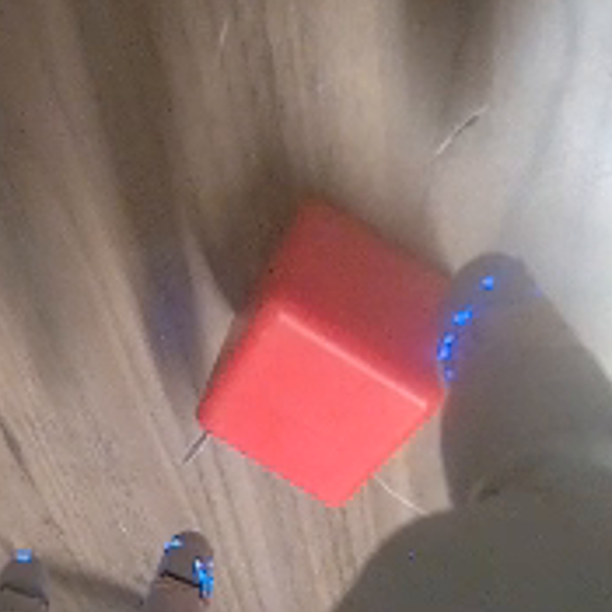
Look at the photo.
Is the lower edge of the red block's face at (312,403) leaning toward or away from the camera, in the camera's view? away
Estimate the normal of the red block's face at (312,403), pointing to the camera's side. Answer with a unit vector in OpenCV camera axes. (-0.15, 0.52, -0.84)
